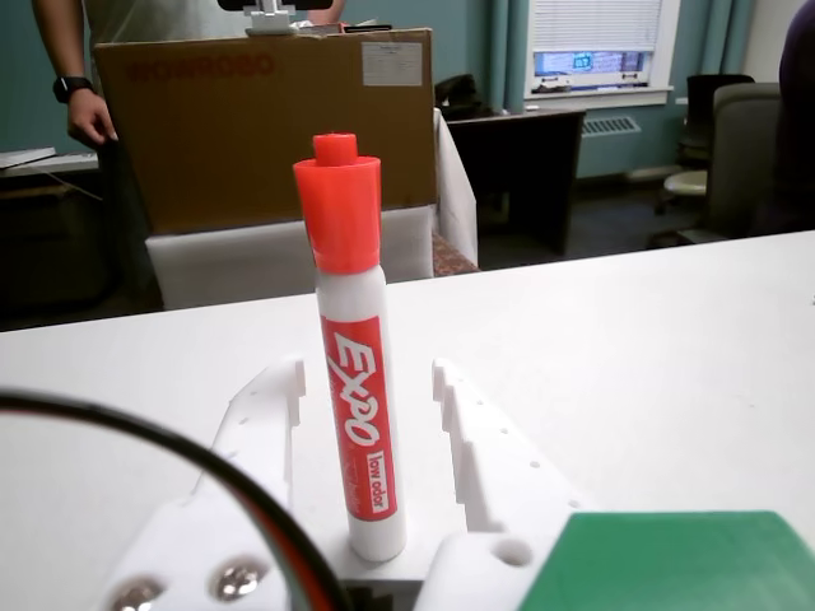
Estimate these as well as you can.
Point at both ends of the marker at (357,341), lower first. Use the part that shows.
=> (380,561) and (335,134)
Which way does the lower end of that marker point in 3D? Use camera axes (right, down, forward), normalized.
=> [0.04, 0.89, 0.46]
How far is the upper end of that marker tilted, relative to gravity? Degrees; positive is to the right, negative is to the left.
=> 1
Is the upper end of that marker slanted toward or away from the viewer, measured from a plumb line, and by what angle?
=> 2° away from the viewer.
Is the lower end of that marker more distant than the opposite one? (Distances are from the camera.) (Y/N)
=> Y
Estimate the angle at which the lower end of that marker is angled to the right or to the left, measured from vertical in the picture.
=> 6° to the right.
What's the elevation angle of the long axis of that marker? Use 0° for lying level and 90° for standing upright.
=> 88°.
